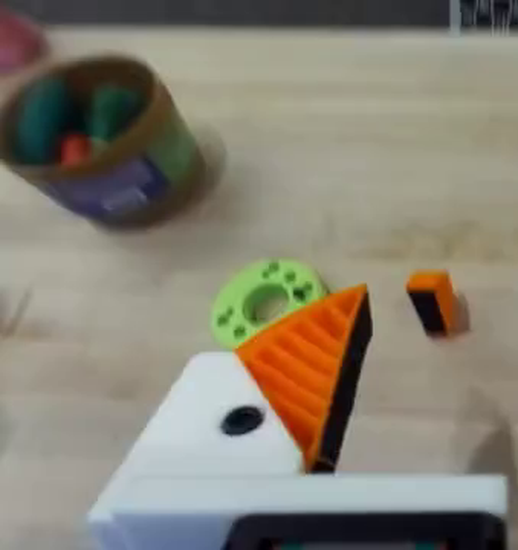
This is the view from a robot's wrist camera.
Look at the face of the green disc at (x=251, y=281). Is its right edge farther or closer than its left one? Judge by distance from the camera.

Closer.

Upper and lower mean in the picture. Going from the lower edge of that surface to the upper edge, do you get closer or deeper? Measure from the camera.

Deeper.

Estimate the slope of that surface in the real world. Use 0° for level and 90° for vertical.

2 degrees.

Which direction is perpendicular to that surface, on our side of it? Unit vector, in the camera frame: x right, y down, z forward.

x=-0.39, y=-0.48, z=-0.79

